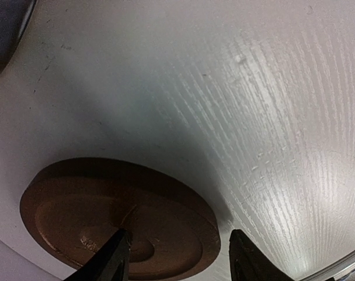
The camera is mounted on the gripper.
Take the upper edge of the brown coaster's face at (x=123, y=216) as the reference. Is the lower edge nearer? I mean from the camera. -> No
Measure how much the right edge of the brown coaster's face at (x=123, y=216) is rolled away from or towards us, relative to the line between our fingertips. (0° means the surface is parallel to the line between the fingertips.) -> 2 degrees away
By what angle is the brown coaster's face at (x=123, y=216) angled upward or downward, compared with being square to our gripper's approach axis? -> 5 degrees down
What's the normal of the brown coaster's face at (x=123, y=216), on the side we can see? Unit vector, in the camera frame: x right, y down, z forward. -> [0.02, 0.52, -0.85]
